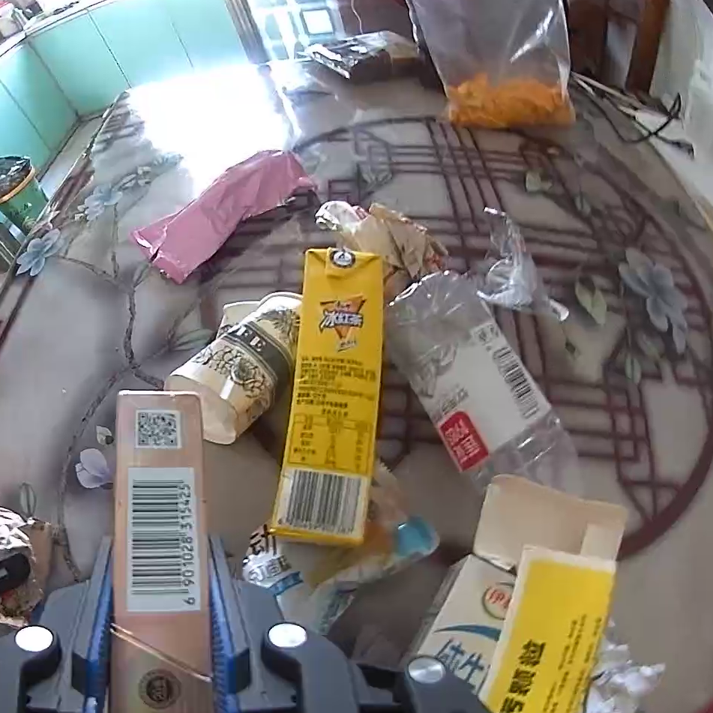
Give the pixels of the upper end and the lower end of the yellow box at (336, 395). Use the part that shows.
(342, 249) and (318, 542)
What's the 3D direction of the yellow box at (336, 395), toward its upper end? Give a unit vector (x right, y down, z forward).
(0.06, -0.91, 0.41)
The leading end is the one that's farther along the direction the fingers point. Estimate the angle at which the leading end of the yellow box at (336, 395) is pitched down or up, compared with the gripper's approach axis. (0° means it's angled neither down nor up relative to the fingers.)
63 degrees up
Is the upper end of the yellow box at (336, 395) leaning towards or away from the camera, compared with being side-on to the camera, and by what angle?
21 degrees away from the camera
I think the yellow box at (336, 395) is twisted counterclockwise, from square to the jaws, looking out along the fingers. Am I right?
Nope
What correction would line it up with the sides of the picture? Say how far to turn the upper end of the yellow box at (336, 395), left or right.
Turn it 5 degrees left
